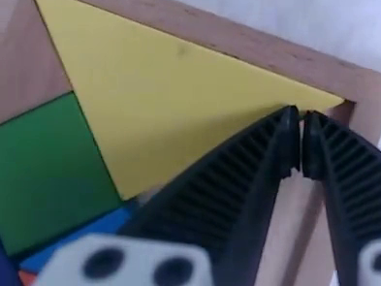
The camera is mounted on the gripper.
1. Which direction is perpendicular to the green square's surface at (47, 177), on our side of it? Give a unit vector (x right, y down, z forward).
(-0.25, 0.16, -0.95)
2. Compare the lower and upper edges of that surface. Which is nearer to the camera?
the upper edge
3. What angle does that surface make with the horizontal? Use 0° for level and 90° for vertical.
2 deg
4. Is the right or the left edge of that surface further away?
the left edge
